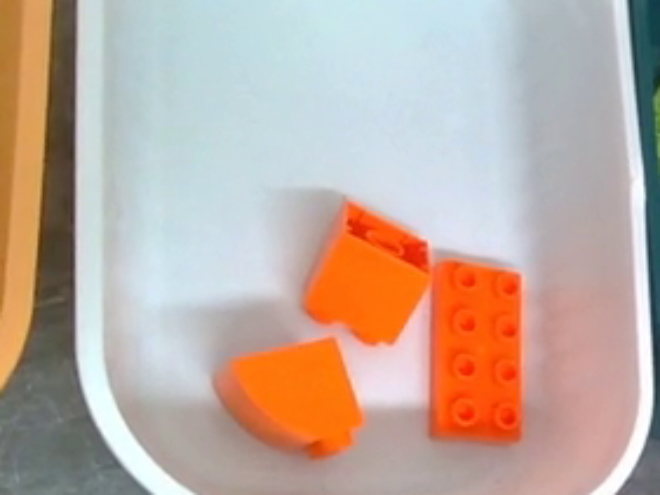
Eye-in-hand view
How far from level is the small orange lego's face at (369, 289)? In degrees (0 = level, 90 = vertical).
43 degrees

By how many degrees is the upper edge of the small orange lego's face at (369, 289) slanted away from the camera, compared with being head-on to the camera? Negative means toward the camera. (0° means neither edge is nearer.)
-23

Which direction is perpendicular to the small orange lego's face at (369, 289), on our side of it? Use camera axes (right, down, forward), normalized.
[-0.02, 0.35, -0.94]

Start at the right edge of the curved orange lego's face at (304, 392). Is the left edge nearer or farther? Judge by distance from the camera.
Nearer

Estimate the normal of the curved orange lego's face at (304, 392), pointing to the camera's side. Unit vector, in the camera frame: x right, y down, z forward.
[0.28, -0.24, -0.93]

